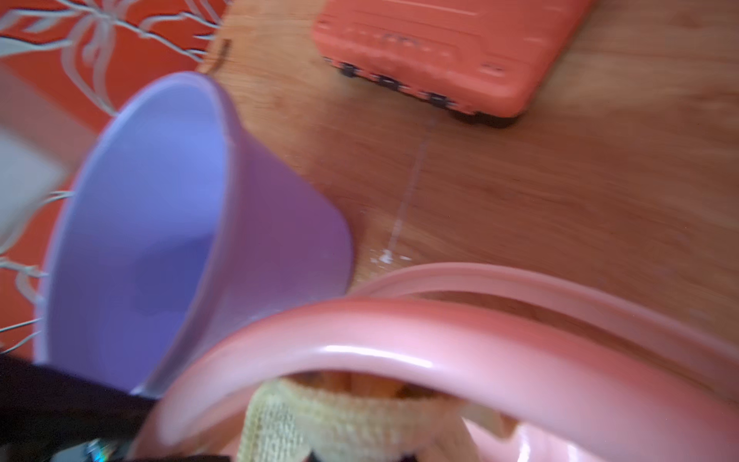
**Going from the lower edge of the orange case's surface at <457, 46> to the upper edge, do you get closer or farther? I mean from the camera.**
Farther.

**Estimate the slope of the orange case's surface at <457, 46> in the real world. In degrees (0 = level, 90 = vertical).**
2 deg.

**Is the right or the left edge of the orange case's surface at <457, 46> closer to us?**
The right edge.

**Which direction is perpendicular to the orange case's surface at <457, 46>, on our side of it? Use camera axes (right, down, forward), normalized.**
(-0.42, -0.19, -0.89)

